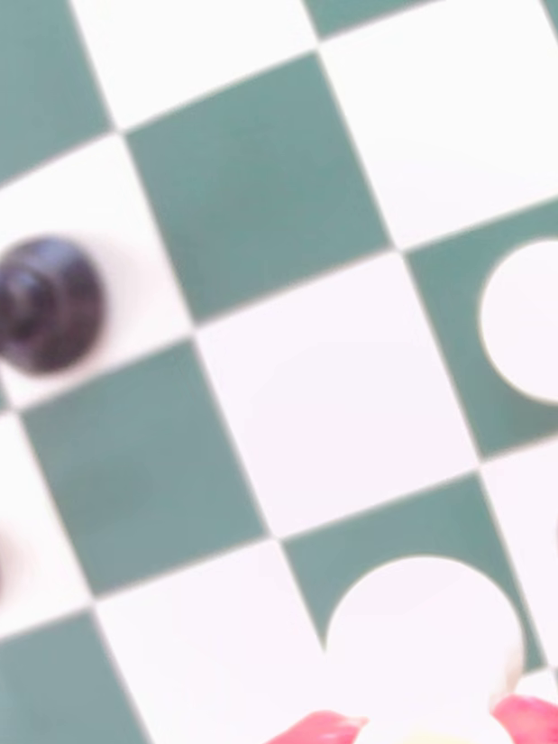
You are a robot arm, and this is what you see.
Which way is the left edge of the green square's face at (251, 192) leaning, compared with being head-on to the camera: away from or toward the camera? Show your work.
Normal (right, down, forward): [-0.18, 0.10, -0.98]
Result: Away from the camera.
